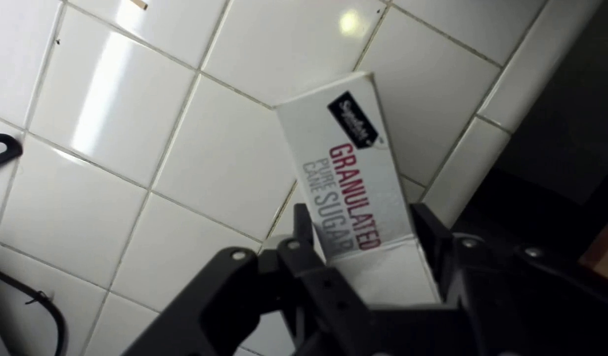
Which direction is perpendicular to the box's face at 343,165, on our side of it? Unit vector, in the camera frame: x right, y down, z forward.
[0.03, 0.23, -0.97]
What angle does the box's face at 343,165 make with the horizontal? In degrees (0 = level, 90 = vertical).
1 degree
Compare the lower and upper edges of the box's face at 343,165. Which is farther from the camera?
the lower edge
